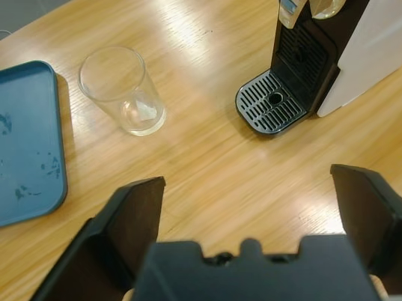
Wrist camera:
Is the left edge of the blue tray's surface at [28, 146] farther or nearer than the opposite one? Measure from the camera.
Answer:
farther
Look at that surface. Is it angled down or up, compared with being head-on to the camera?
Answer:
up
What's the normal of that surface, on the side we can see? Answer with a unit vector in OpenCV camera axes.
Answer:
[-0.16, -0.39, -0.91]
